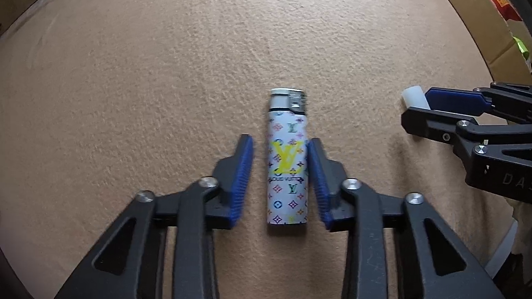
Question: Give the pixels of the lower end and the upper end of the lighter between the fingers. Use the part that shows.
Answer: (287, 225) and (287, 88)

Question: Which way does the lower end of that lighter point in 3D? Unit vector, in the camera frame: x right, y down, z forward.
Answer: [-0.03, 0.99, -0.12]

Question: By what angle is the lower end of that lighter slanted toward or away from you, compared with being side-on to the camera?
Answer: 5 degrees toward.

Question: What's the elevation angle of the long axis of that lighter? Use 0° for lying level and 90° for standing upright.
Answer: 1 degree.

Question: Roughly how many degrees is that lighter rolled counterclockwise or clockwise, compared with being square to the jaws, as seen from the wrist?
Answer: 0 degrees.

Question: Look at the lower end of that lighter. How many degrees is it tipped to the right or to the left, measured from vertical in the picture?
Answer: 0 degrees.

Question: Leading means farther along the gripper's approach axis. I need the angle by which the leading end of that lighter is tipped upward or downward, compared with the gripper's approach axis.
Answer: 51 degrees up.

